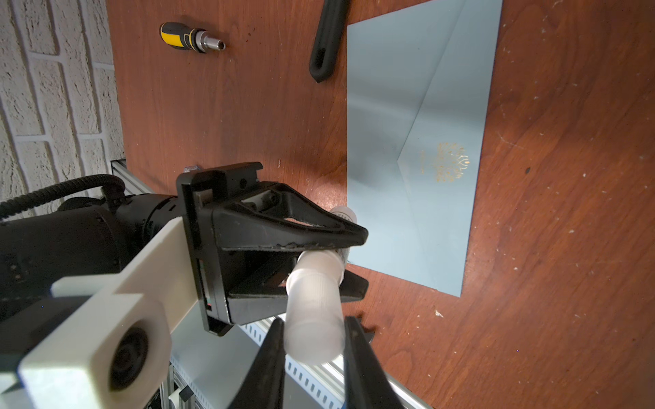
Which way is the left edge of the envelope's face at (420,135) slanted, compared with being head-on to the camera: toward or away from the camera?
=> Away
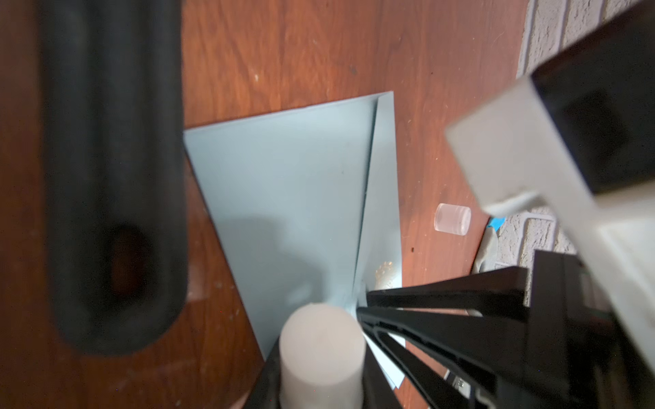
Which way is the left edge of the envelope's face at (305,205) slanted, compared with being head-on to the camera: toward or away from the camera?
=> Toward
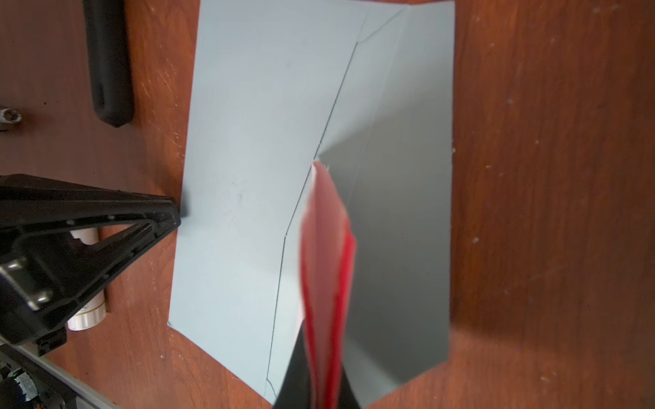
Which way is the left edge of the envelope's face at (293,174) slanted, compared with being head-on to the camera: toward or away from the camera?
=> Away
